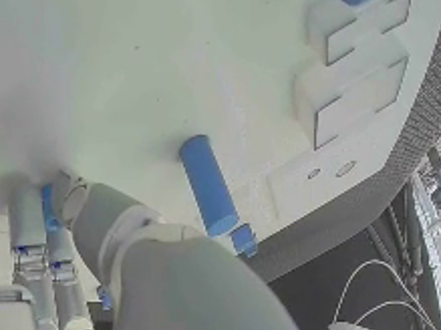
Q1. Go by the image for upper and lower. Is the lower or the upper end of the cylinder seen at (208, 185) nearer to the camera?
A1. the lower end

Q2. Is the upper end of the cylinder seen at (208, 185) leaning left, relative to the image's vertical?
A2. yes

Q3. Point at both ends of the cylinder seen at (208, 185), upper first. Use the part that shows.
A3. (189, 138) and (226, 233)

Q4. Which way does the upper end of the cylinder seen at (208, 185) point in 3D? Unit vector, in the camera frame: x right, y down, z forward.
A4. x=-0.40, y=-0.76, z=0.51

